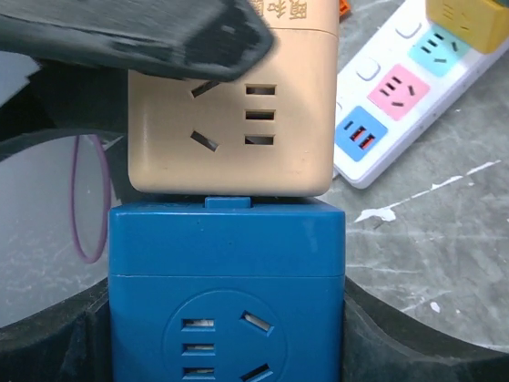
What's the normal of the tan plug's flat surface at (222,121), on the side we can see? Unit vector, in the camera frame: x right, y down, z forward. (0.01, 0.01, -1.00)
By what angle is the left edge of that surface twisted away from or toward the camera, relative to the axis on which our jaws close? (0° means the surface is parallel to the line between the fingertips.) 0°.
